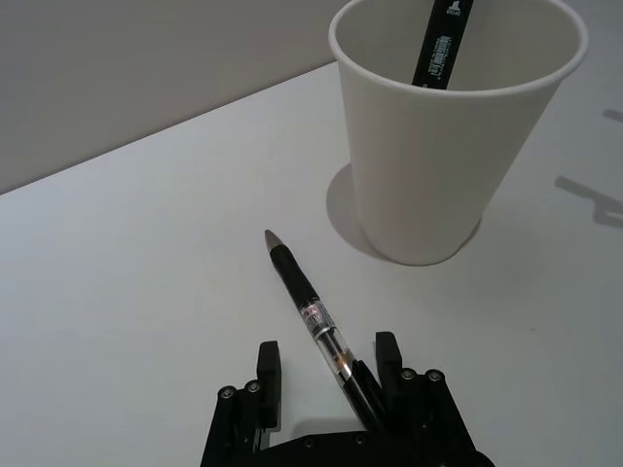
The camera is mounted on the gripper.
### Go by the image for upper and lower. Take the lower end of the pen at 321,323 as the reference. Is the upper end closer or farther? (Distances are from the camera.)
farther

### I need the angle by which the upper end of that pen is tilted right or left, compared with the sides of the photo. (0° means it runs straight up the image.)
left by 30 deg

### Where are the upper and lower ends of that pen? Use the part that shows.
266,230 and 382,429

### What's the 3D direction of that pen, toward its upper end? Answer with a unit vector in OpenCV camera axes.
[-0.46, -0.68, 0.57]

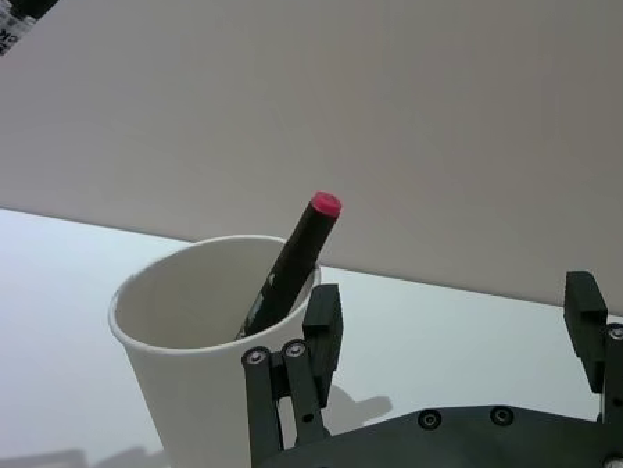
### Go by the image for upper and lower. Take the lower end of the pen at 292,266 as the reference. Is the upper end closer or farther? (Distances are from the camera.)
closer

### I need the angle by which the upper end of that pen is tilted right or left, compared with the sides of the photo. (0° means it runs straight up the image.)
right by 29 deg

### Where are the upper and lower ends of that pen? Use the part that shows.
332,195 and 250,344

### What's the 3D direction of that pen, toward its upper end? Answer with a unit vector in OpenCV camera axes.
[0.44, -0.83, -0.32]

